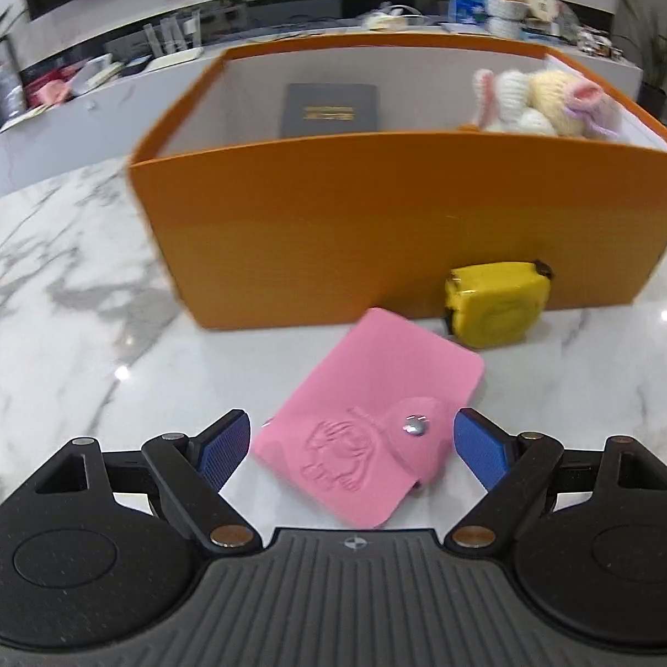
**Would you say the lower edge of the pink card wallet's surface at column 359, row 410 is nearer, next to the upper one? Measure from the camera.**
Yes.

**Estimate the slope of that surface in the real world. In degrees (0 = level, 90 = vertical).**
1 degree.

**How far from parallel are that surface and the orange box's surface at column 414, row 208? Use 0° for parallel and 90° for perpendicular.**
89 degrees.

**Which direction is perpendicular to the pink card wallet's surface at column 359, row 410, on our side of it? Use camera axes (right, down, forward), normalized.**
(-0.08, -0.63, -0.78)

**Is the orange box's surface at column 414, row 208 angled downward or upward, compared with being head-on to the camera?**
Down.

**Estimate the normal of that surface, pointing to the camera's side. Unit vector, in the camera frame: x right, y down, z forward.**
(0.02, 0.79, -0.62)

